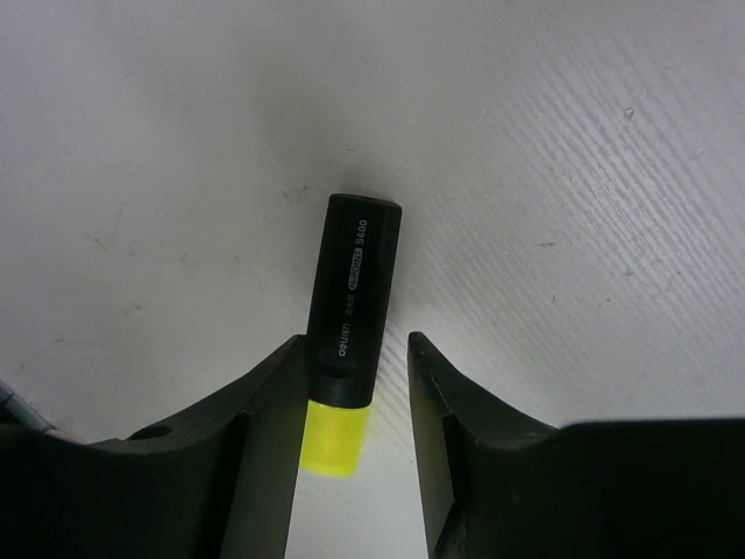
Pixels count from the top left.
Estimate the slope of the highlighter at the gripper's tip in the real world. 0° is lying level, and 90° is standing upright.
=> 8°
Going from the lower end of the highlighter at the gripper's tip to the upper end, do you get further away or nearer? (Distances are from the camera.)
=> nearer
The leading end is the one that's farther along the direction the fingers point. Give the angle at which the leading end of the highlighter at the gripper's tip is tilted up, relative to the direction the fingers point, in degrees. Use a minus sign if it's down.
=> 53
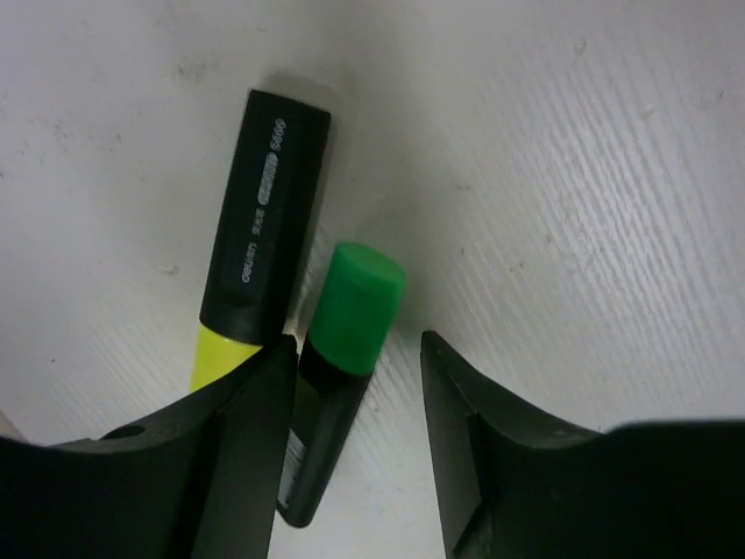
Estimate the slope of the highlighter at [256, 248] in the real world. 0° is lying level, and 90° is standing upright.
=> 10°
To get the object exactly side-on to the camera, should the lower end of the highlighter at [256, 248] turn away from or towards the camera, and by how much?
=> turn it towards the camera by 14°
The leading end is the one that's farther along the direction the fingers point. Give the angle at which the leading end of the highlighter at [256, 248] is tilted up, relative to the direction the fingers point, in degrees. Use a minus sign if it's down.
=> 53
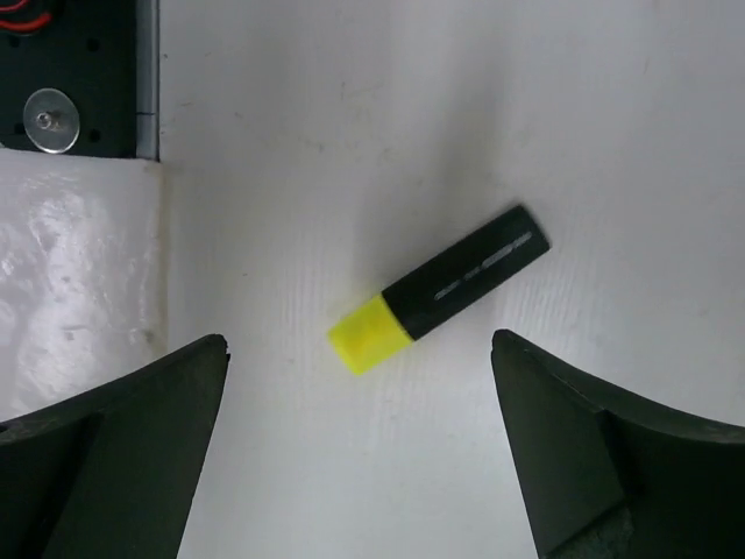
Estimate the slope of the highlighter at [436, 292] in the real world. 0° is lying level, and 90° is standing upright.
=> 4°
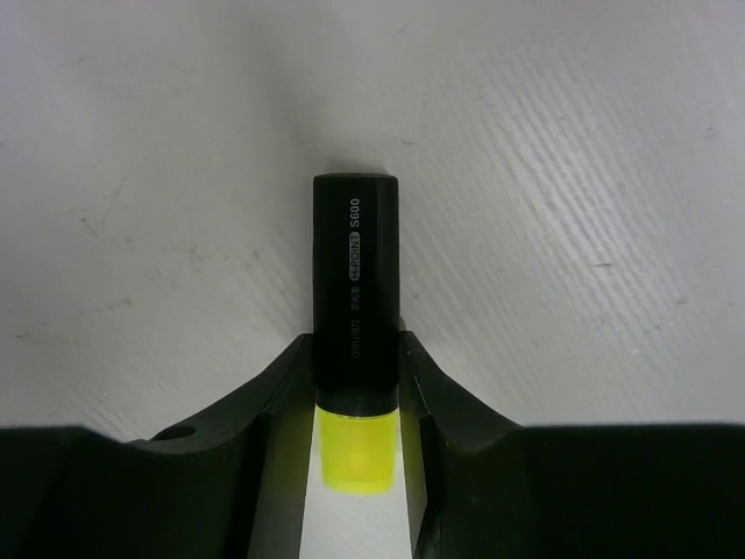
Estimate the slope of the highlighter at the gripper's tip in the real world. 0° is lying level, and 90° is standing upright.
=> 9°
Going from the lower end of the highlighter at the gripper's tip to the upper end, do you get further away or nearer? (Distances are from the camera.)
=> nearer
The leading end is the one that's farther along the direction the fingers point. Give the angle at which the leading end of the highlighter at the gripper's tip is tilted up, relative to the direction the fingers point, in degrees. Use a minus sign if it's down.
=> 52
